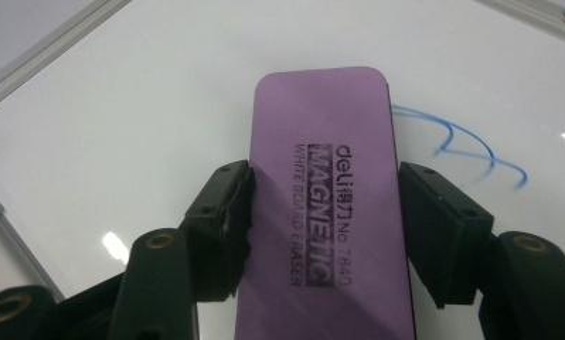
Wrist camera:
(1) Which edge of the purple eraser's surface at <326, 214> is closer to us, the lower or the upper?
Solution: the lower edge
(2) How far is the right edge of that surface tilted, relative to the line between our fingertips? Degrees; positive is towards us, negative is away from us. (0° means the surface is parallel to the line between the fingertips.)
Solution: 6
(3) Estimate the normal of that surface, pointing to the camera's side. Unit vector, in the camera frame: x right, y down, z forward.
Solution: (-0.13, -0.32, -0.94)
